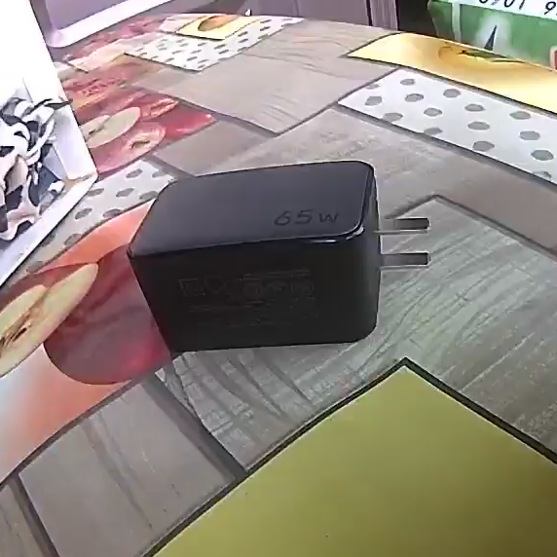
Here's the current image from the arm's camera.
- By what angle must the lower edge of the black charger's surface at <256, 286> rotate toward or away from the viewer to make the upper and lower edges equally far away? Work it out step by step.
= Normal (right, down, forward): x=-0.17, y=0.60, z=-0.78
Result: Turn it toward the viewer by 39 degrees.
